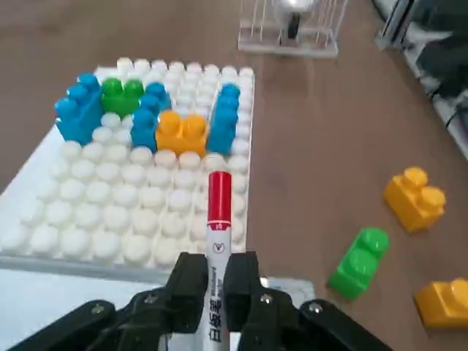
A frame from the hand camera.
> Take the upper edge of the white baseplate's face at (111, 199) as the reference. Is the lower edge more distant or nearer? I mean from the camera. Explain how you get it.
Normal (right, down, forward): x=0.04, y=-0.65, z=-0.76
Result: nearer
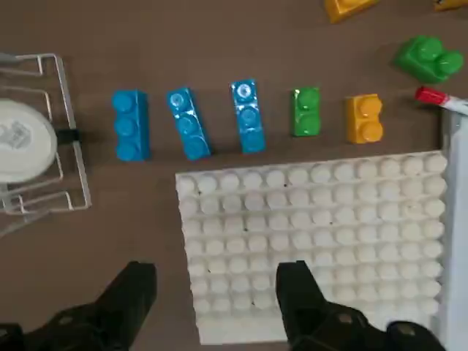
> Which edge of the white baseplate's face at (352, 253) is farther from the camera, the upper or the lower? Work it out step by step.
Normal (right, down, forward): x=-0.04, y=0.19, z=-0.98
Result: lower
